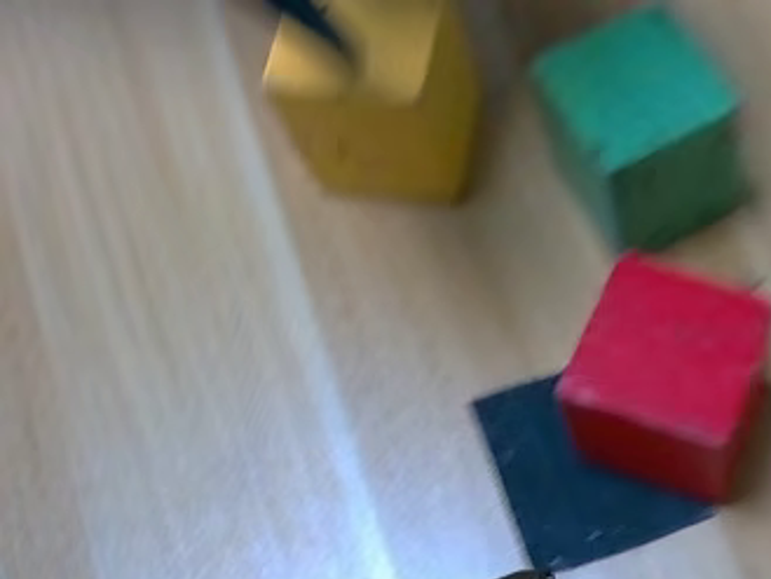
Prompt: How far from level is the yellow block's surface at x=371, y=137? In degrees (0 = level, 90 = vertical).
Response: 85 degrees

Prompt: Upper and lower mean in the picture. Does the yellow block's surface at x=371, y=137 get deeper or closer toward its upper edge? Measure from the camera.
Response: closer

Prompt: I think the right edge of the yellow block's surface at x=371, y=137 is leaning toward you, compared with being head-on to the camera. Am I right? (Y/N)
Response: Y

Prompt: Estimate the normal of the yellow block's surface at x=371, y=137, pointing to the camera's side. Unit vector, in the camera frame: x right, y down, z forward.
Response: (-0.25, 0.79, -0.56)

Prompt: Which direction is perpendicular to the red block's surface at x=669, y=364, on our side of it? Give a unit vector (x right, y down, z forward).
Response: (-0.30, -0.52, -0.80)

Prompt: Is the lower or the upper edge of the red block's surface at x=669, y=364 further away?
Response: upper

